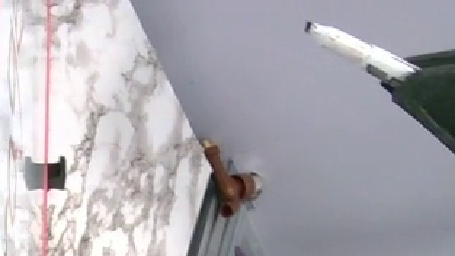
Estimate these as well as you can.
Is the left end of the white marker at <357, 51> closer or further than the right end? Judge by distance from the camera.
Closer
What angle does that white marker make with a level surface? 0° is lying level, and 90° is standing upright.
34°
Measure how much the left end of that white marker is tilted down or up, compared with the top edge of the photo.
Up by 27°
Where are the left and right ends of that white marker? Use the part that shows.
<305, 24> and <410, 78>
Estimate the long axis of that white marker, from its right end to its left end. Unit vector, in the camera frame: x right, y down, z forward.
x=-0.84, y=-0.45, z=-0.29
